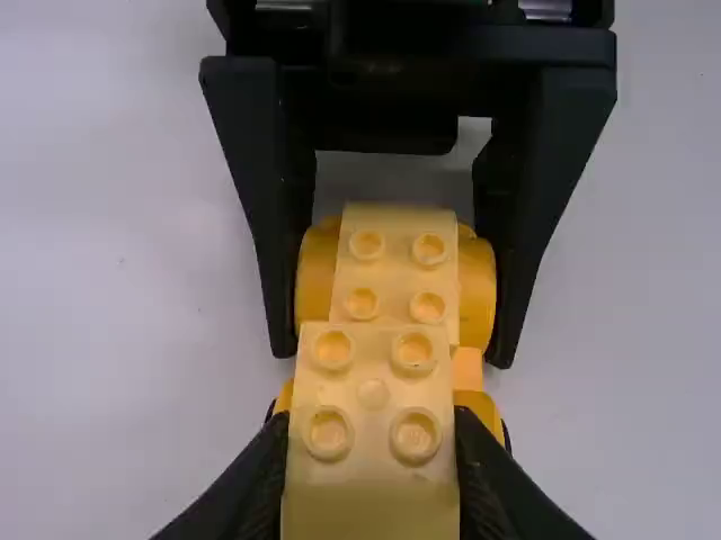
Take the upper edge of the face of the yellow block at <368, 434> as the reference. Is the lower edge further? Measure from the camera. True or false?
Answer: false
